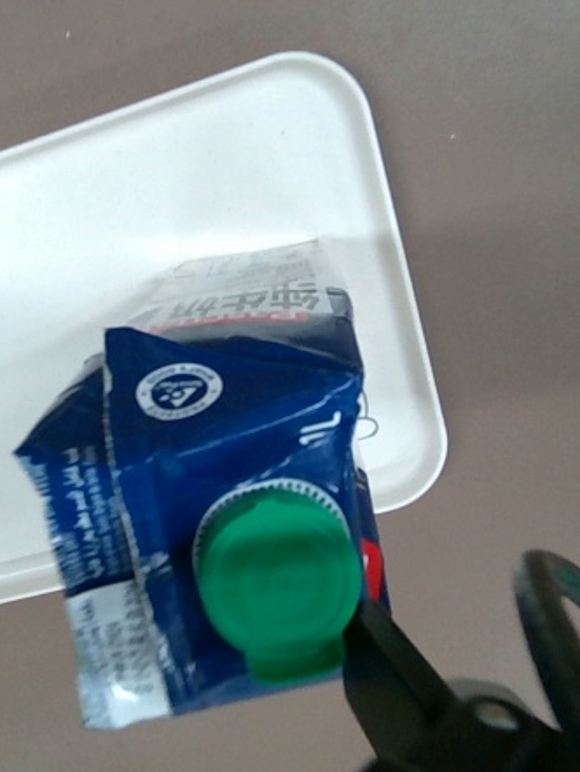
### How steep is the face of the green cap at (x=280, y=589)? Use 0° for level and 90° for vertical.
10 degrees

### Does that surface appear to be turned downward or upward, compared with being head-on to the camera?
down

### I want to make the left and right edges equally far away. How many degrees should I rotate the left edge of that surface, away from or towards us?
turn it away from us by 5 degrees

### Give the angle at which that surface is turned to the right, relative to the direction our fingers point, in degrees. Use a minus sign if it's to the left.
-3

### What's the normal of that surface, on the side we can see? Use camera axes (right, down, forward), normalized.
(0.09, 0.16, -0.98)

